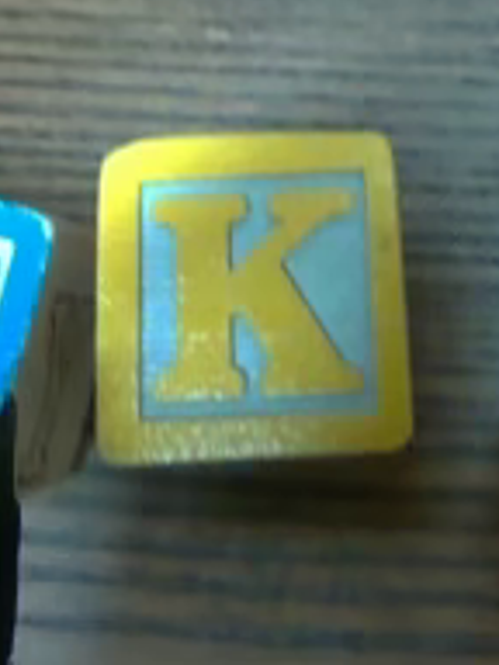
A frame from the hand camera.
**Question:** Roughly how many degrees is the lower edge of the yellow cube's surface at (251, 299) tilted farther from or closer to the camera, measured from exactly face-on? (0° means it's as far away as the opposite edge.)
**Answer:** 2° closer to the camera.

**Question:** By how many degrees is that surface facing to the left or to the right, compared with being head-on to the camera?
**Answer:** 7° to the left.

